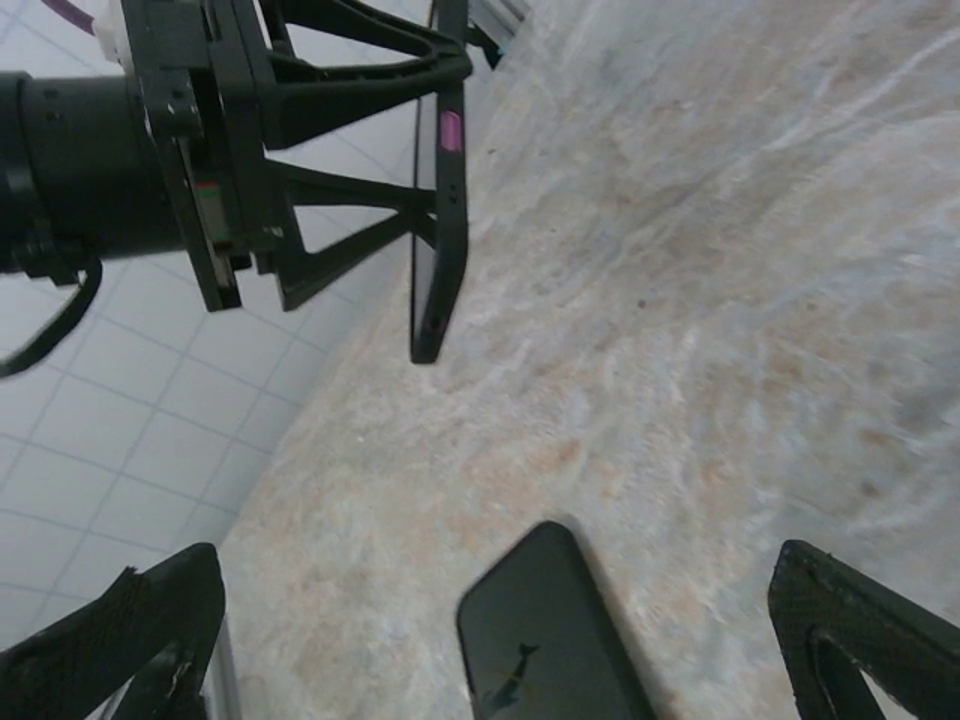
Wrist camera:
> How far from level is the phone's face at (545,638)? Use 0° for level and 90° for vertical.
1°
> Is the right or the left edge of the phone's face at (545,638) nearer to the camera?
right
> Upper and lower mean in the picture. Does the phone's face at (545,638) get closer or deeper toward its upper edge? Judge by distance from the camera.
deeper
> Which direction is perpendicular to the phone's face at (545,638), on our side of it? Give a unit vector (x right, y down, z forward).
(-0.73, -0.45, -0.51)
